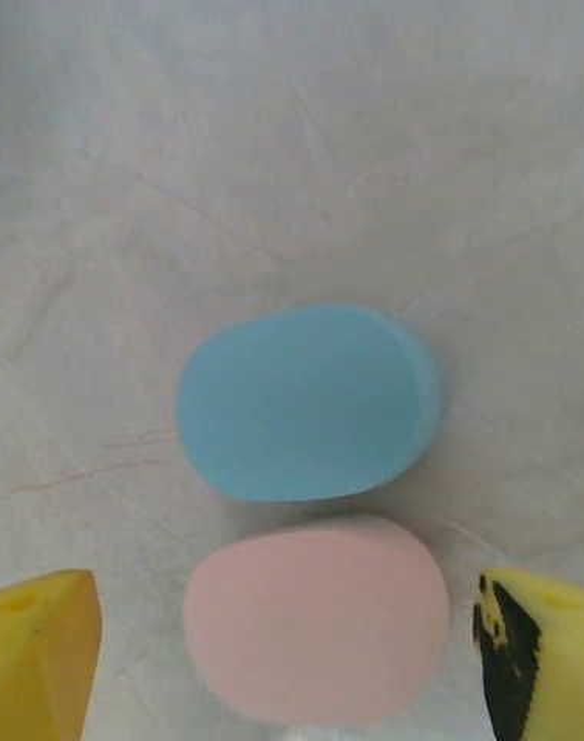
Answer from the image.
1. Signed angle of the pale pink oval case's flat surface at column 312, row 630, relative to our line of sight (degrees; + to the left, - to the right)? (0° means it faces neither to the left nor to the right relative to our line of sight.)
27
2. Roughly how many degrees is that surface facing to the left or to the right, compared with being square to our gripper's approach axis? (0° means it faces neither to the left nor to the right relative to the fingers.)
30° left
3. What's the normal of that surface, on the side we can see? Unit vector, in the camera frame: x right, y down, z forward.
[-0.45, 0.01, -0.89]
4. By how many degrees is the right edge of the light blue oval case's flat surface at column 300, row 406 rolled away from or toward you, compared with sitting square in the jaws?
28° toward
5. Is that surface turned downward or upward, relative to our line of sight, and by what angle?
3° down
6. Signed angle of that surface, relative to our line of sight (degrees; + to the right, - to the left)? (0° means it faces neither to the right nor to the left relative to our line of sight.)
-26
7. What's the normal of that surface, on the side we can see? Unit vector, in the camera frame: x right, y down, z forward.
[-0.45, -0.01, -0.89]
